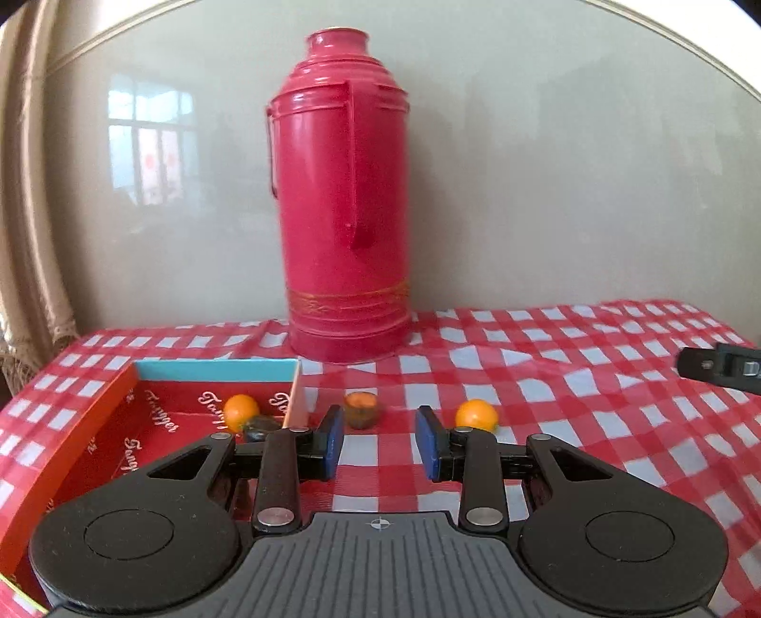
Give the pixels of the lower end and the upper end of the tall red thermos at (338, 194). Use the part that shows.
(350, 365) and (332, 27)
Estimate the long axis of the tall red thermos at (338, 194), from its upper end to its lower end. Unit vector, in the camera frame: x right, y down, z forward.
[0.03, 0.92, 0.40]
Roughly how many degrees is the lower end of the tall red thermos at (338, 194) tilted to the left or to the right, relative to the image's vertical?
3° to the right.
